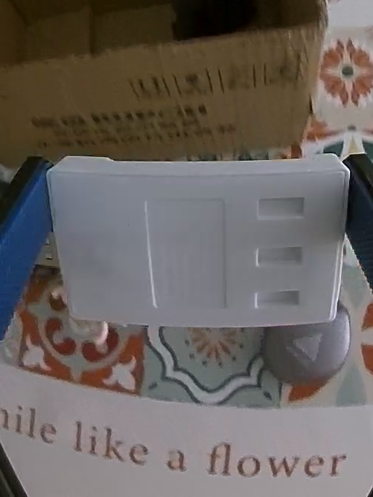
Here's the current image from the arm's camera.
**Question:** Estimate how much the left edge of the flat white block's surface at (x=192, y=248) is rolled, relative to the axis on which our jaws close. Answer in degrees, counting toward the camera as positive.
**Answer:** -4

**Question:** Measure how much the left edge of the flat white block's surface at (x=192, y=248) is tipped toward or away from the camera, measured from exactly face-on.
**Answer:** 5 degrees away

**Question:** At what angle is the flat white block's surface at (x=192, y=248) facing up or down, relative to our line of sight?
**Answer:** 29 degrees down

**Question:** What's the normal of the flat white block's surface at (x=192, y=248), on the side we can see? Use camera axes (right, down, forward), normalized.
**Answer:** (-0.09, 0.49, -0.87)

